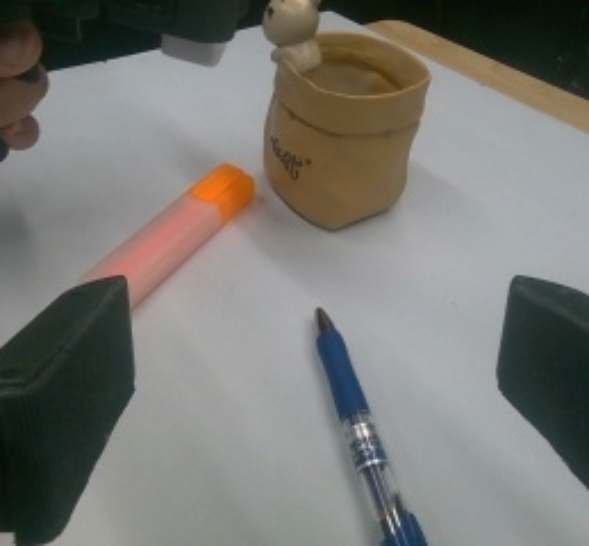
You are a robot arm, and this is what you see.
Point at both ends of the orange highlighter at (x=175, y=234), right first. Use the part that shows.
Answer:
(x=248, y=172) and (x=101, y=299)
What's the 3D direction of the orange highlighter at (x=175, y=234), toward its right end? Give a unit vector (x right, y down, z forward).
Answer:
x=0.51, y=-0.61, z=0.61
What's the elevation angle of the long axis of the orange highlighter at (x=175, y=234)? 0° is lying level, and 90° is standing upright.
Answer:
2°
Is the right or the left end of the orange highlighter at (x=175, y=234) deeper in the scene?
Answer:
The right end
